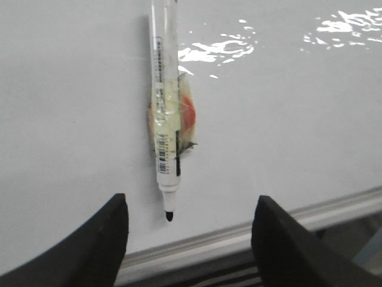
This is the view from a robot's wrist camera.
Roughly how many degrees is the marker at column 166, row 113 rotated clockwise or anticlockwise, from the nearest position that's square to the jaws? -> 3° anticlockwise.
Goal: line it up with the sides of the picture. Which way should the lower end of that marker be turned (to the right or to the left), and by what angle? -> Turn it 2° left.
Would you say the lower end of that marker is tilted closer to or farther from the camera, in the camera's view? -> Farther.
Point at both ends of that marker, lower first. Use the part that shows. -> column 170, row 220 and column 162, row 0
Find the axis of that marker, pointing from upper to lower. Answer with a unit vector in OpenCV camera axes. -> [0.02, 0.97, 0.24]
